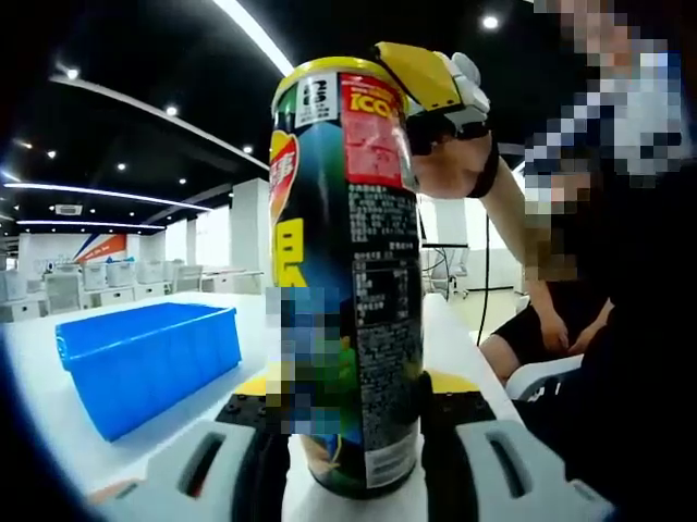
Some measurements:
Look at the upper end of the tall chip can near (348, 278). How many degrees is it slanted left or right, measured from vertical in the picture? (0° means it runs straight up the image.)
Left by 3°.

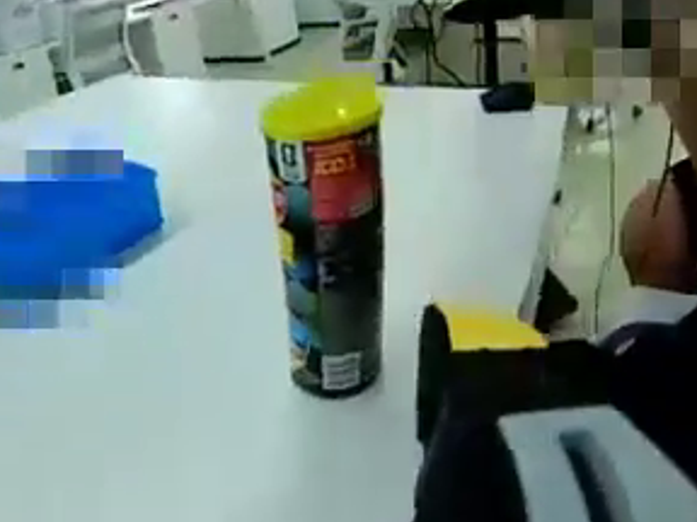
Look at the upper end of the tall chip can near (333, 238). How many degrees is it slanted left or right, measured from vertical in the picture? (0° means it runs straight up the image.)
Left by 4°.

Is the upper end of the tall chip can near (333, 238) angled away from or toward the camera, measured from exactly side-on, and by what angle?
Toward the camera by 35°.

